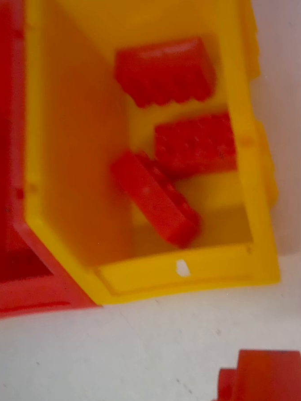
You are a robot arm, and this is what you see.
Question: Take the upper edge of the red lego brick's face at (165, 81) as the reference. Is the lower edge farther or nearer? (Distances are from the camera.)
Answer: farther

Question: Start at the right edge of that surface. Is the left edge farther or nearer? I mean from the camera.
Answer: farther

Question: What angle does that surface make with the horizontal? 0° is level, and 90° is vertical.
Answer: 75 degrees

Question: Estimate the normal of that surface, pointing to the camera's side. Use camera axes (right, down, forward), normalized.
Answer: [-0.19, 0.85, -0.50]

